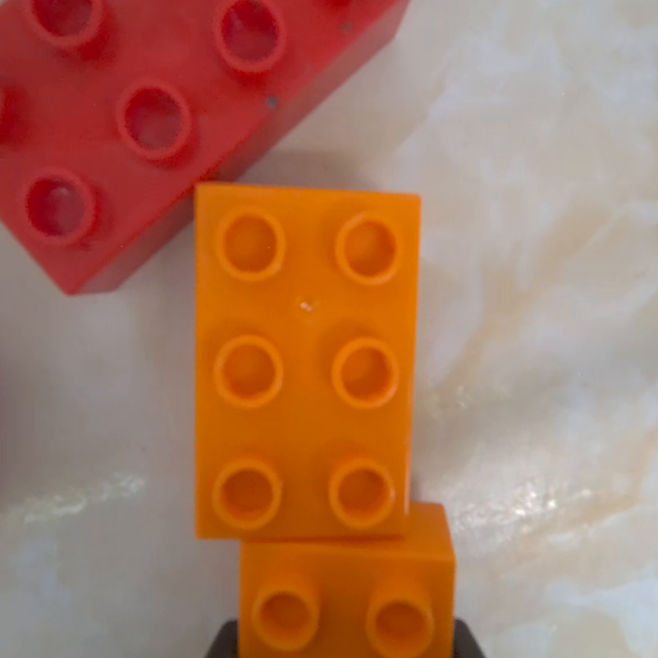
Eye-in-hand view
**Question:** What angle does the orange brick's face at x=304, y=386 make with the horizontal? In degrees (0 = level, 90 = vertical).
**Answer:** 3 degrees.

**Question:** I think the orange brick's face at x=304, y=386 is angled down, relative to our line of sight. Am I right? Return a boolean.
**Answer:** True

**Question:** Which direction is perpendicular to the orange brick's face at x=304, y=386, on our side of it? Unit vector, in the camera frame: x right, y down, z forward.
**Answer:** x=0.02, y=0.10, z=-1.00

